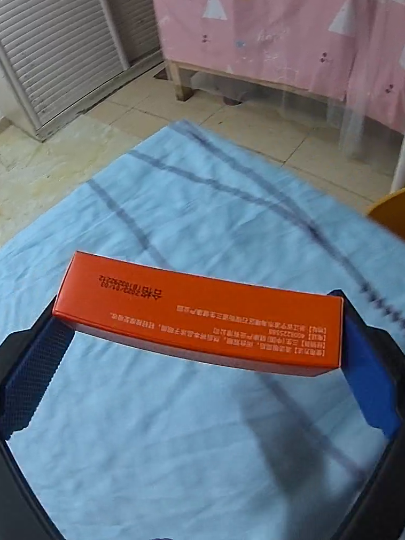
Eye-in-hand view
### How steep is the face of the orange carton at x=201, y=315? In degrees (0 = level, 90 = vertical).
13°.

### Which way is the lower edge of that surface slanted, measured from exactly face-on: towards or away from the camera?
Towards the camera.

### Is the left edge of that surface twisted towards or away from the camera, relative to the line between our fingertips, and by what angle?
Away from the camera by 1°.

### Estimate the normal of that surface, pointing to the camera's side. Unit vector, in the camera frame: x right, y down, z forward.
(0.02, -0.37, -0.93)

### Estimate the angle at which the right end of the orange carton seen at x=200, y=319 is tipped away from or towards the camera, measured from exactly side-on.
Towards the camera by 2°.

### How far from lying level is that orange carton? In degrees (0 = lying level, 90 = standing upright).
11°.

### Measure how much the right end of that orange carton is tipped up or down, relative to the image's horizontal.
Down by 11°.

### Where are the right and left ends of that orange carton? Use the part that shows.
x=344, y=339 and x=58, y=285

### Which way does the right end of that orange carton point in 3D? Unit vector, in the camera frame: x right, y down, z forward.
(0.98, 0.18, -0.05)

